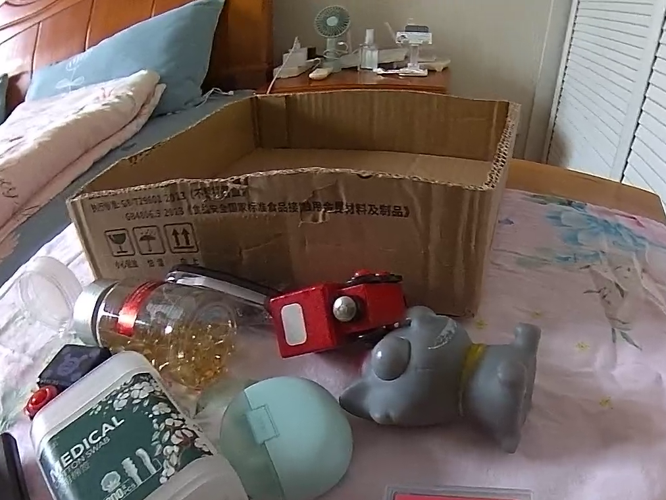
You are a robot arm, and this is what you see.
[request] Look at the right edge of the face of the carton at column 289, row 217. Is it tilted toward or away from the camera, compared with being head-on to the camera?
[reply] Toward the camera.
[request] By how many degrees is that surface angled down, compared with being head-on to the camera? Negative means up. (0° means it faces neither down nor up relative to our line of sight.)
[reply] 27
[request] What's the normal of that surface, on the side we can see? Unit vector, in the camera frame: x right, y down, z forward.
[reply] x=-0.30, y=0.48, z=-0.82
